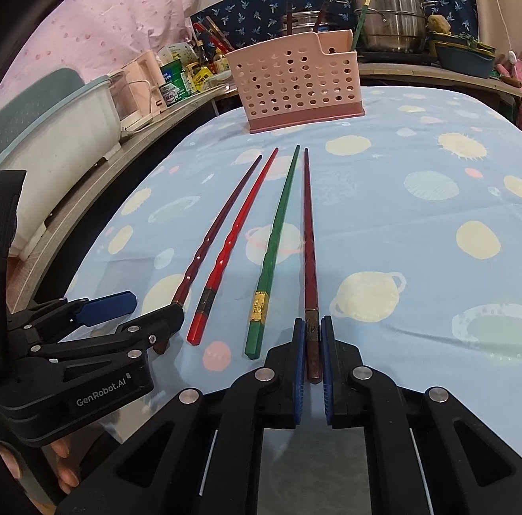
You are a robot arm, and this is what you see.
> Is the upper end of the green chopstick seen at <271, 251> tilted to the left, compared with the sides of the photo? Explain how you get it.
Ends: upper <298, 145>; lower <251, 359>
Result: No
